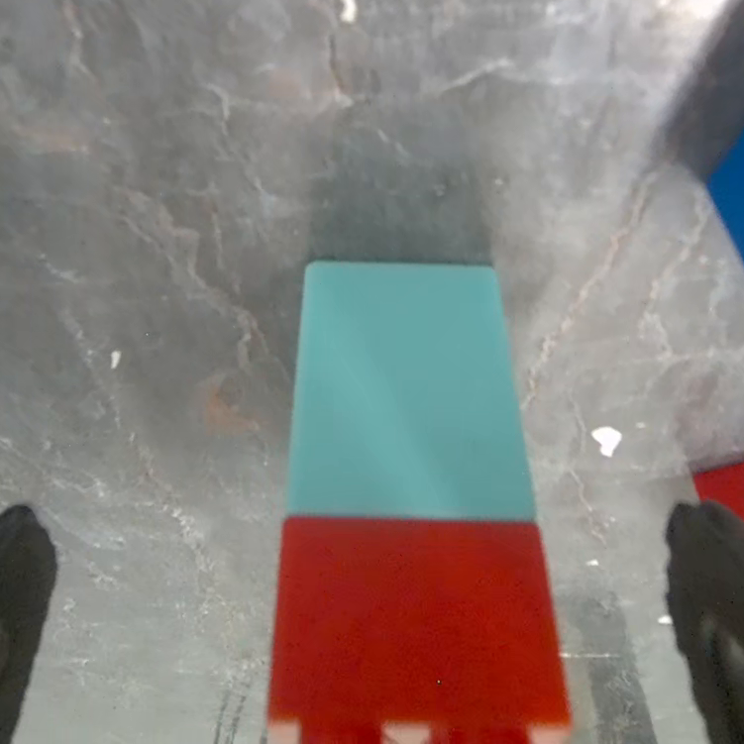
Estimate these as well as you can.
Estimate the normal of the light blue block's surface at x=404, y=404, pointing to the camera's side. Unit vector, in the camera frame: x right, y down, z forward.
(0.04, -0.53, -0.85)
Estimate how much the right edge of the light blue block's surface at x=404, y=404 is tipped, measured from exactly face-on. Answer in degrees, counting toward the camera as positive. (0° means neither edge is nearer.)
-5
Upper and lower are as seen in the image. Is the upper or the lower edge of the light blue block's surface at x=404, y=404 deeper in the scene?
The upper edge
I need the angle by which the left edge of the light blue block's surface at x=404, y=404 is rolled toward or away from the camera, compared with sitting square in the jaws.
Toward the camera by 2 degrees
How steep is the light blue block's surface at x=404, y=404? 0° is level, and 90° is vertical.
90 degrees
